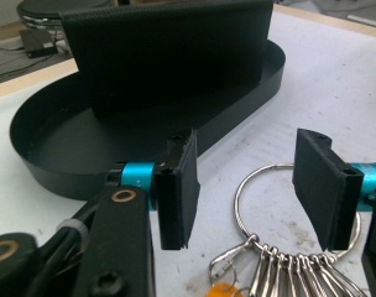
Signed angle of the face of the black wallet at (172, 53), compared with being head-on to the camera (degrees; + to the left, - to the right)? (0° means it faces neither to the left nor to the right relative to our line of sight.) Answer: -18
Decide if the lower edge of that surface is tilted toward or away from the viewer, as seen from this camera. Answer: away
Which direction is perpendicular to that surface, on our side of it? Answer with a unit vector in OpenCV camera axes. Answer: (0.34, 0.66, -0.67)
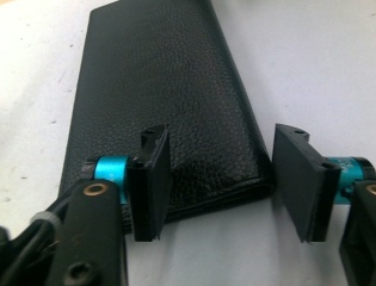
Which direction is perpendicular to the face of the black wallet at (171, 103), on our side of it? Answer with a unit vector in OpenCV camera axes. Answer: (-0.30, -0.50, -0.81)
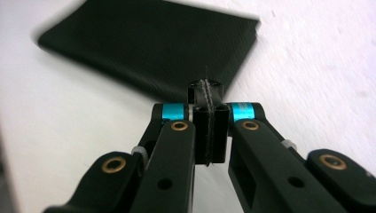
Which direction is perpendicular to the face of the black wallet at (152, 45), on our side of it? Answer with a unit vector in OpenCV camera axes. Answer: (-0.13, -0.48, -0.87)
